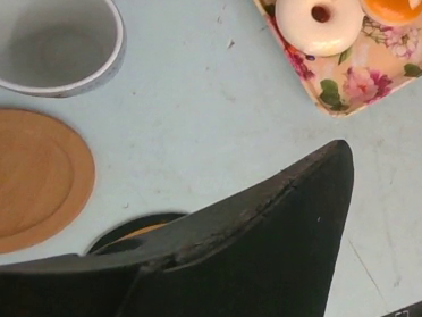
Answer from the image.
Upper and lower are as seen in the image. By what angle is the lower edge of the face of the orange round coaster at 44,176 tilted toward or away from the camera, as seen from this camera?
0°

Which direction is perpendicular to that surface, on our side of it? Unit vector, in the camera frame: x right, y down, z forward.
(0.10, -0.02, -0.99)

